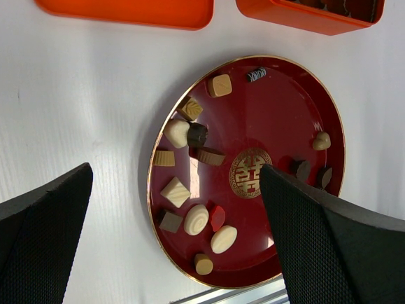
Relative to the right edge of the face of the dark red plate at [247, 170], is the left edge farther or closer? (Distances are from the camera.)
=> Closer.
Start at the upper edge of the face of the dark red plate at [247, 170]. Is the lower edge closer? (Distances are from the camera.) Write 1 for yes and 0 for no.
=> 0
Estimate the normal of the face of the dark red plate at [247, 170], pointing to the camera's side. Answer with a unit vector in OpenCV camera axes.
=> [0.46, 0.18, -0.87]
